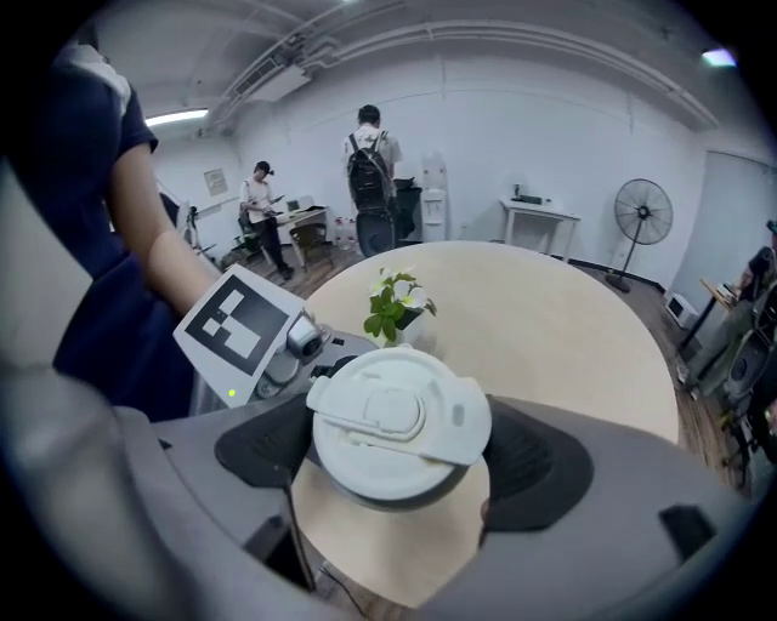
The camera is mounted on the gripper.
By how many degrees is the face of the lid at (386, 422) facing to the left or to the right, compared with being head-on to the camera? 6° to the left
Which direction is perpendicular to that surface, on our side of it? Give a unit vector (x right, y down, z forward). [-0.10, -0.63, -0.77]
